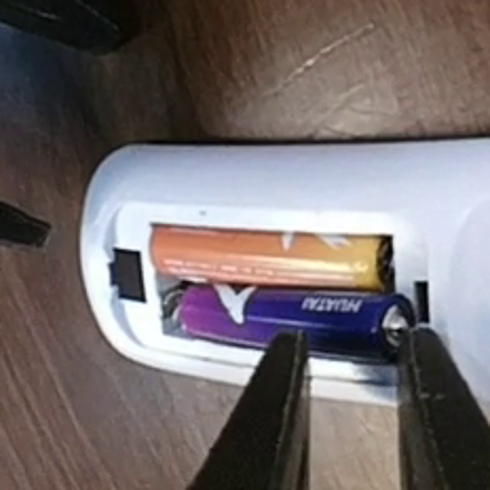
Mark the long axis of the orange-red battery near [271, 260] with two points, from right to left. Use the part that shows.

[391, 264] and [150, 250]

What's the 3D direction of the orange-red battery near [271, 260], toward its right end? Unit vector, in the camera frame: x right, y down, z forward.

x=0.85, y=0.04, z=-0.52

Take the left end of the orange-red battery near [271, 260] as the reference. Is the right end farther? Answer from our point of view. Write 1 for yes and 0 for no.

0

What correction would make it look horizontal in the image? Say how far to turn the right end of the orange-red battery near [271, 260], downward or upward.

Turn it up by 3 degrees

